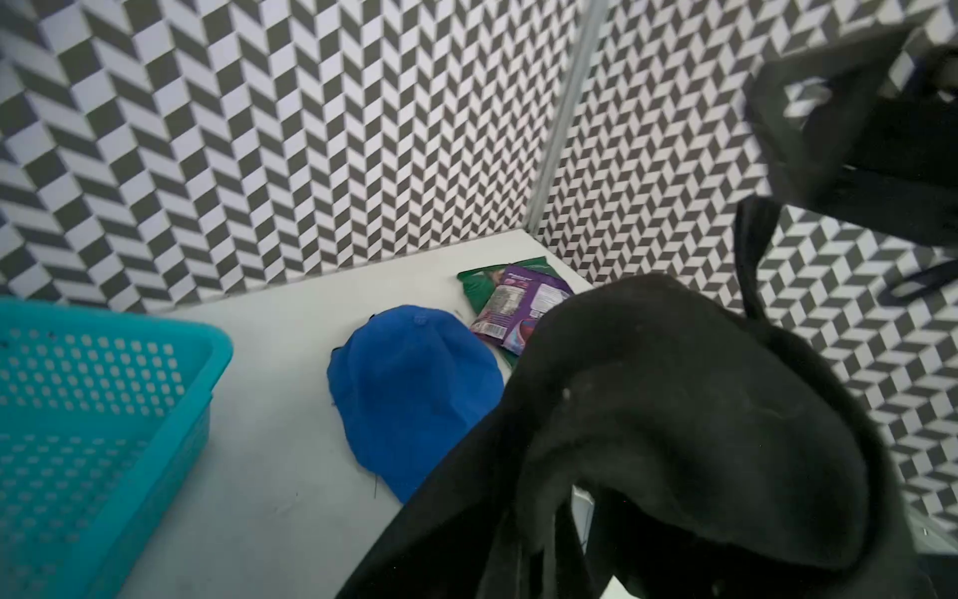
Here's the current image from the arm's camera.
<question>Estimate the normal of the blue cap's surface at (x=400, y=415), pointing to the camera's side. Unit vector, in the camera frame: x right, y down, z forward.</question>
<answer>[-0.18, -0.13, -0.97]</answer>
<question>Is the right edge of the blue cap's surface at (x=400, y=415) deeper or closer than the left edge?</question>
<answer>closer</answer>
